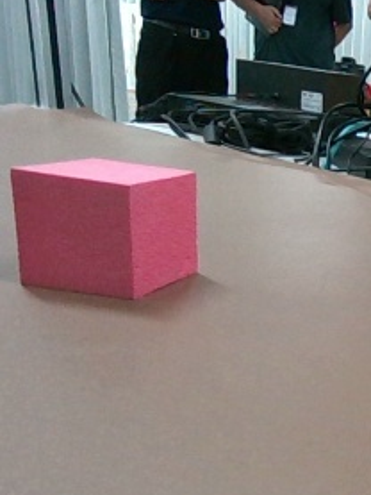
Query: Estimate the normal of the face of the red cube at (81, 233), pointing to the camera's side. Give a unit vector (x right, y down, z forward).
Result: x=-0.49, y=0.22, z=-0.84
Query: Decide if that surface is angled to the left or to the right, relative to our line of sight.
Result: to the left
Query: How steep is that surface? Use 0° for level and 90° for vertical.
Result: 90°
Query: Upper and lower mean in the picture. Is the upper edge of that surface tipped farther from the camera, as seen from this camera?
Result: no
